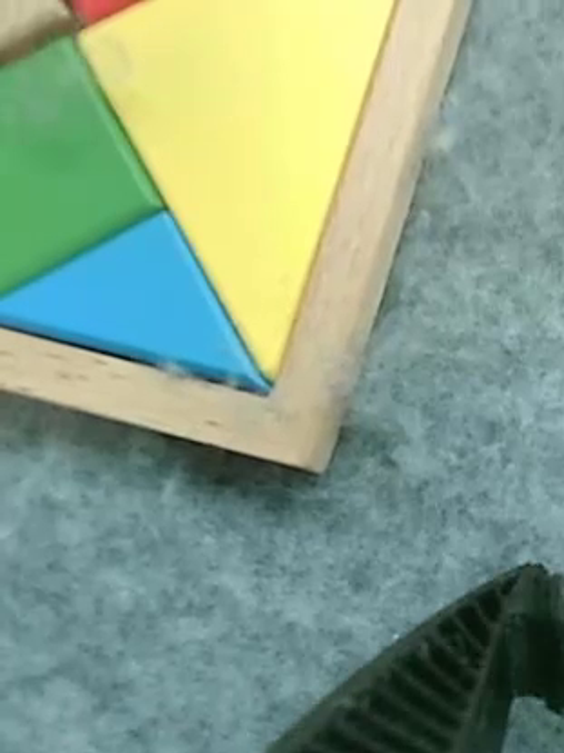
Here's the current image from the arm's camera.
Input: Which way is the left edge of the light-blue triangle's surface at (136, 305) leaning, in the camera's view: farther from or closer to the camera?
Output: Farther
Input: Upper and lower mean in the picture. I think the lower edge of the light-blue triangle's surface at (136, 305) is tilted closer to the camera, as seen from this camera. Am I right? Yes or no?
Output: Yes
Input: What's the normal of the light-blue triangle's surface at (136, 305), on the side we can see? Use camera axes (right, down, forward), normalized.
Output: x=-0.30, y=-0.20, z=-0.93
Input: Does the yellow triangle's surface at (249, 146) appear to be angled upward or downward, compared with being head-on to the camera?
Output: Up
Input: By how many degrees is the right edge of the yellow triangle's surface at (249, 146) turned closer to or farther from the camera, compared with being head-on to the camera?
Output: 19 degrees closer
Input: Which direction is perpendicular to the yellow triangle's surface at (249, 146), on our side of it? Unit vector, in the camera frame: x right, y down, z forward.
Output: x=-0.29, y=-0.20, z=-0.94
